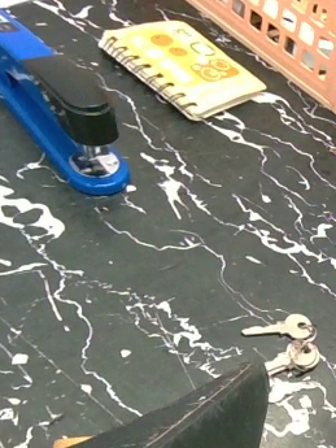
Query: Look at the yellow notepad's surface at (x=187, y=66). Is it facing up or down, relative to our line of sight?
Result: Up
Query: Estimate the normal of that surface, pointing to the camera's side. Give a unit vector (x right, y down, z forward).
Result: [0.05, -0.67, -0.74]
